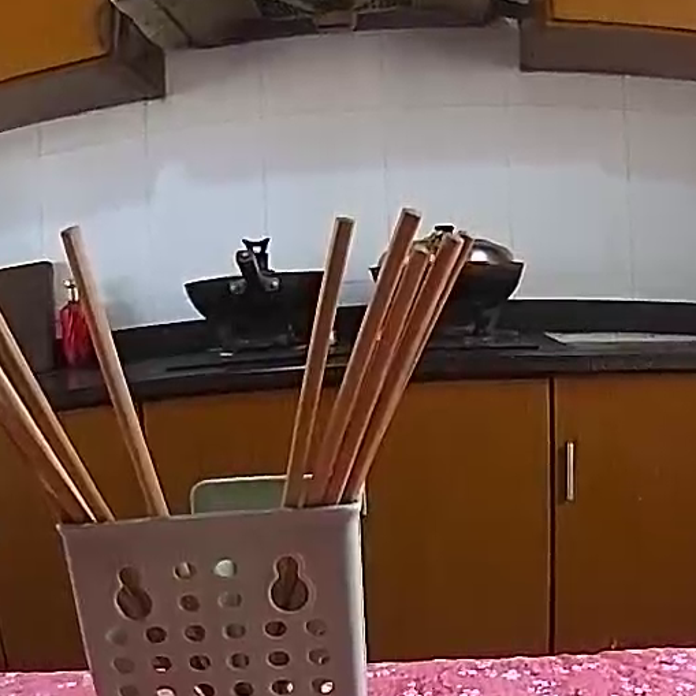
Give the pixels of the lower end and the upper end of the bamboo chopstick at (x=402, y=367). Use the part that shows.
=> (x=345, y=504) and (x=462, y=231)
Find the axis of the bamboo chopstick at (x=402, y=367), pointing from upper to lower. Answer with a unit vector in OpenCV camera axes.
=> x=-0.33, y=0.86, z=0.39
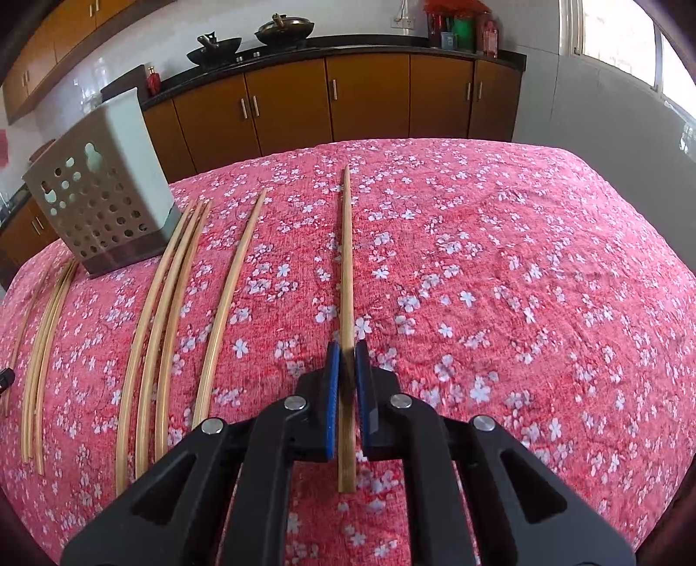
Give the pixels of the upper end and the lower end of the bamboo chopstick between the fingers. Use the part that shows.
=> (x=347, y=166) and (x=346, y=493)
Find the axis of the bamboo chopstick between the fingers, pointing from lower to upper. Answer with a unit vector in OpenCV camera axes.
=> x=0.00, y=-0.76, z=0.65
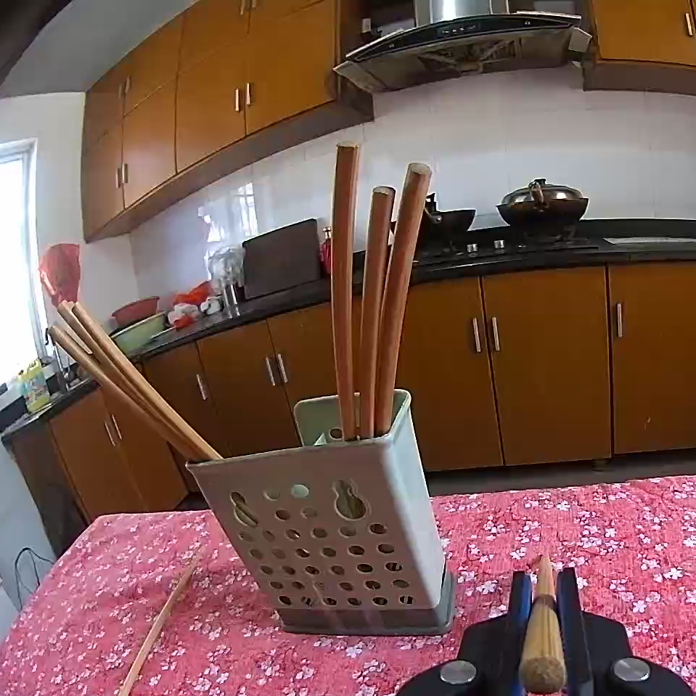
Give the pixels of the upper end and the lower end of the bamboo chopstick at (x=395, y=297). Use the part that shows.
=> (x=421, y=163) and (x=380, y=434)
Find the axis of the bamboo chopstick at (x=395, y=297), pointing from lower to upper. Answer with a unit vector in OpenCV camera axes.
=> x=0.01, y=-0.79, z=-0.61
